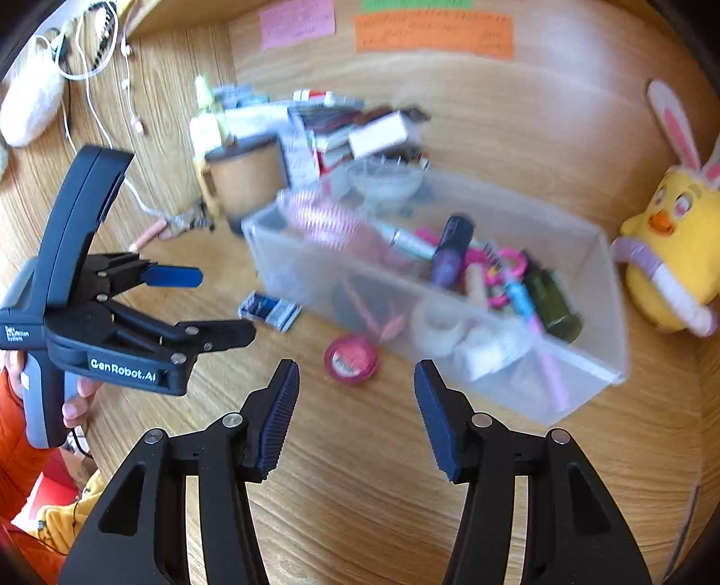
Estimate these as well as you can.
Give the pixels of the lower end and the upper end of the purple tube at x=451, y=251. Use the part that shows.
x=439, y=287 and x=463, y=215
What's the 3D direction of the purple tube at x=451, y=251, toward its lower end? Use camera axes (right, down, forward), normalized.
(-0.41, 0.86, -0.29)
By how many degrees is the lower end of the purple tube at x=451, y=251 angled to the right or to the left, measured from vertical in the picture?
left by 18°
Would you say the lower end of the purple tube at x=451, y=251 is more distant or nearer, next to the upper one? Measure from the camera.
nearer
